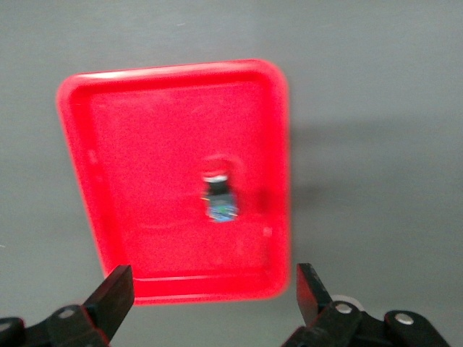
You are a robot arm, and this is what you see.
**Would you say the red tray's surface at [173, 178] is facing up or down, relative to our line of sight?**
down

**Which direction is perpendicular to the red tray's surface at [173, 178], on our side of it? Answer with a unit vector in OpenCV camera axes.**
x=-0.01, y=0.33, z=-0.94

